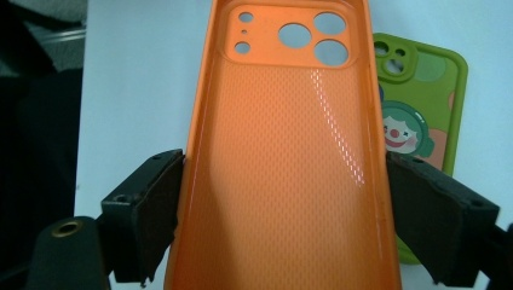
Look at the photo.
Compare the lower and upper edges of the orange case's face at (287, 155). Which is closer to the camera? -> Lower.
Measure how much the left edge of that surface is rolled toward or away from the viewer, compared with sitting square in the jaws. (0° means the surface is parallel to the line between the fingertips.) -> 1° away.
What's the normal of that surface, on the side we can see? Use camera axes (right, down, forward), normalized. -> x=0.00, y=-0.36, z=-0.93
